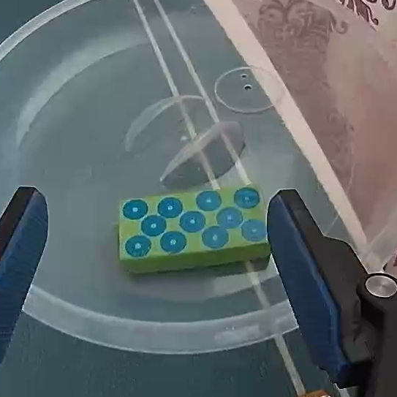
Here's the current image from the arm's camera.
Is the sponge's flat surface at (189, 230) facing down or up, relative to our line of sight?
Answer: up
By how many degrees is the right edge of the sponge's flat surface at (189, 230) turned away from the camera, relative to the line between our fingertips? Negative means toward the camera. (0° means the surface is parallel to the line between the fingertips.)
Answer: -7
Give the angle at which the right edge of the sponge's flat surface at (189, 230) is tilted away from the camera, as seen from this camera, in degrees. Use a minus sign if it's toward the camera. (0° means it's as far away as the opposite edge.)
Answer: -3
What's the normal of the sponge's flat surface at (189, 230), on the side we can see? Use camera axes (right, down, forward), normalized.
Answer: x=-0.04, y=-0.53, z=-0.85
